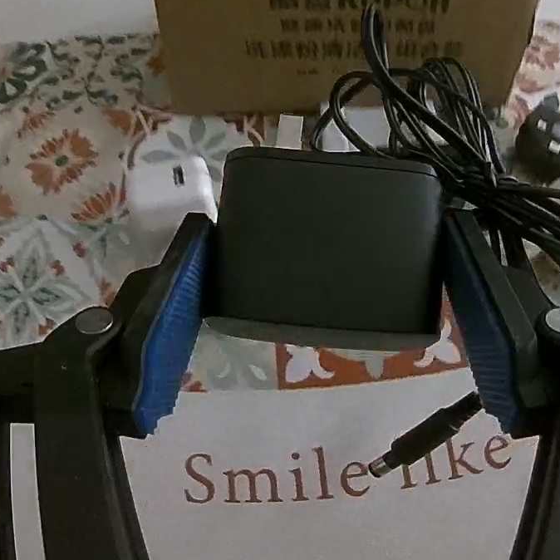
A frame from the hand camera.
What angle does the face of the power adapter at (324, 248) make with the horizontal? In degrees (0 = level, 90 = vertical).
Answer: 19°.
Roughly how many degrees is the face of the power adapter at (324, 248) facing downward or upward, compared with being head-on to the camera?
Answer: 12° up.
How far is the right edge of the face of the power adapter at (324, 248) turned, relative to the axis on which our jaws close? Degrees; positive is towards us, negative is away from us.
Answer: 1
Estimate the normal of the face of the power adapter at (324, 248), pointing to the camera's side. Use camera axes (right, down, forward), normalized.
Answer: (-0.08, -0.15, -0.98)
